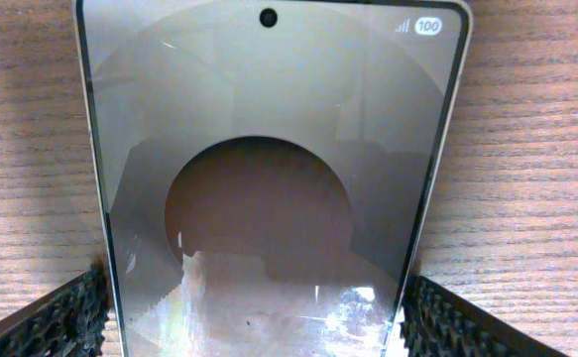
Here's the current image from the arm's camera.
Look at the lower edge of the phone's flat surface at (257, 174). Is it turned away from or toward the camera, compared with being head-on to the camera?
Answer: Away from the camera
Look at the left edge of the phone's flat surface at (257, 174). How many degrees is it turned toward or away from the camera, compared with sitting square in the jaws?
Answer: Away from the camera by 1 degree
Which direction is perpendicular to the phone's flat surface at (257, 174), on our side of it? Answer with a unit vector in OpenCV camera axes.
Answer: x=0.06, y=0.35, z=-0.93
